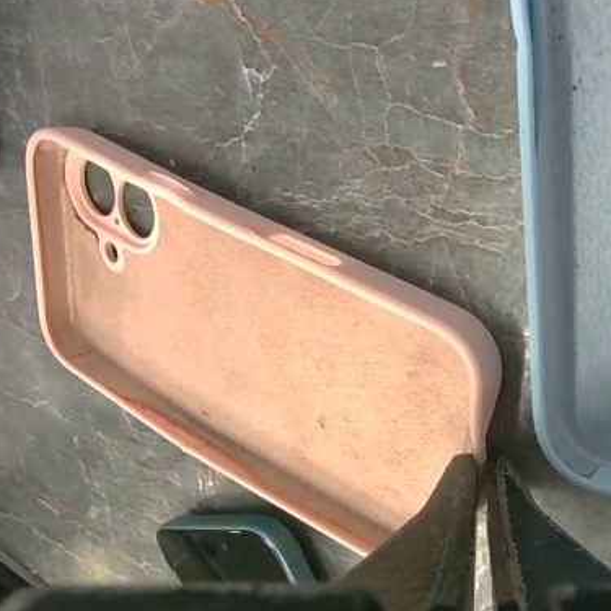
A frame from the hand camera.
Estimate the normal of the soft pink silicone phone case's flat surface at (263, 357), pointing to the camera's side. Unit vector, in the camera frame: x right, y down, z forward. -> (-0.68, 0.27, -0.68)
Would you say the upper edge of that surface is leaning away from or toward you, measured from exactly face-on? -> toward
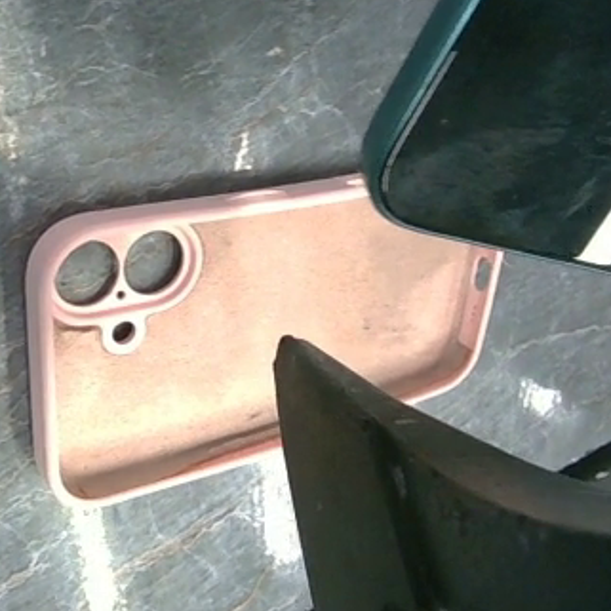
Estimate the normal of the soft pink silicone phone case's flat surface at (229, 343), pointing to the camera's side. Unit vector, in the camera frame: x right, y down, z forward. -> (0.64, 0.37, -0.67)
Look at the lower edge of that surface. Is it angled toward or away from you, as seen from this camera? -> away
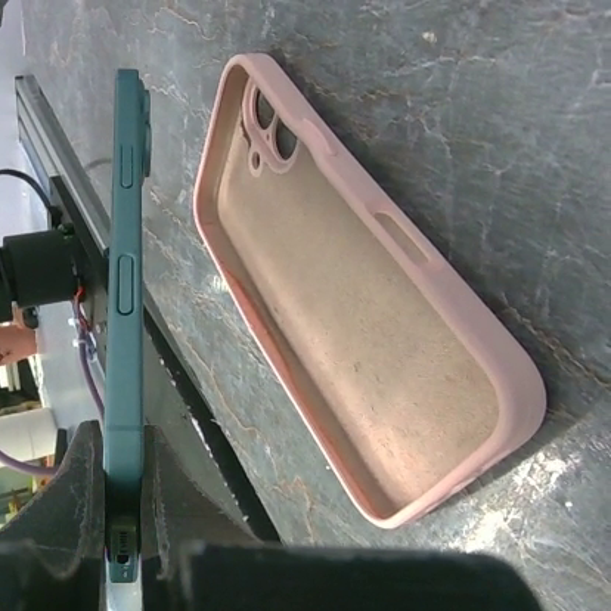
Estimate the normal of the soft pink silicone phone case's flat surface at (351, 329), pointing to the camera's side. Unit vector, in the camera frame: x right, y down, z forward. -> (-0.82, 0.16, -0.55)
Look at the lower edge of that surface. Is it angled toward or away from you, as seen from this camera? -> away
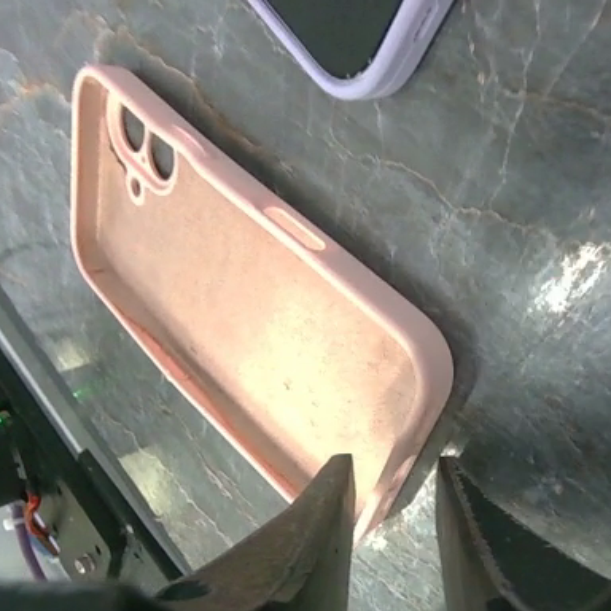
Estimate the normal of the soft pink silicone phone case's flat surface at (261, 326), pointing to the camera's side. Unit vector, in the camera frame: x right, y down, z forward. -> (-0.73, 0.23, -0.65)
